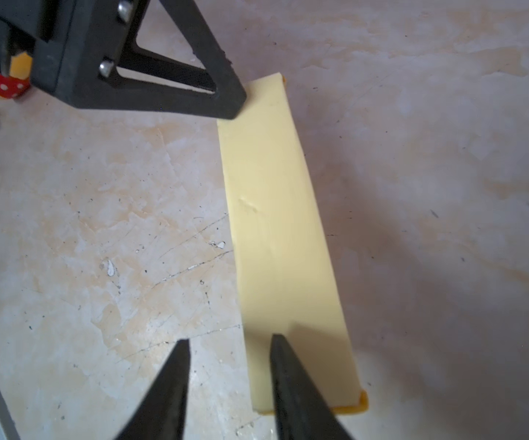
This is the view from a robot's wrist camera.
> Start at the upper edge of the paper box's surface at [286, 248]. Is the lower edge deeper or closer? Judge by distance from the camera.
closer
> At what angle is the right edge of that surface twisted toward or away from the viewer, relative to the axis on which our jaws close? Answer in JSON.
{"direction": "toward", "degrees": 13}
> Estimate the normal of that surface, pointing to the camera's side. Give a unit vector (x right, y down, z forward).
(-0.07, -0.31, -0.95)
